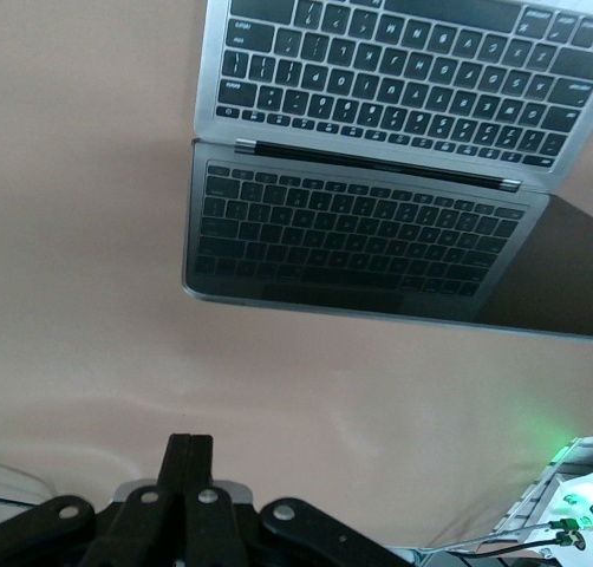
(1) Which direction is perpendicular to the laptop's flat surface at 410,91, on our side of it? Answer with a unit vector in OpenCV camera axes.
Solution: x=0.18, y=0.53, z=-0.83
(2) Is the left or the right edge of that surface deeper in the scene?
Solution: Right.
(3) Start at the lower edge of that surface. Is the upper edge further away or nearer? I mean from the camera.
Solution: Nearer.
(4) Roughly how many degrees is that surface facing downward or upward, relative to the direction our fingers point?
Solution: 28° down.
